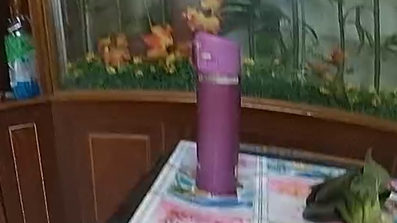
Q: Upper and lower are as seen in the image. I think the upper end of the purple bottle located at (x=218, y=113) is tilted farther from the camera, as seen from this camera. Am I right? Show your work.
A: Ends: upper (x=216, y=33); lower (x=216, y=194)
Axis, lower to upper (right, down, forward): (0.01, -0.97, -0.23)
Result: no
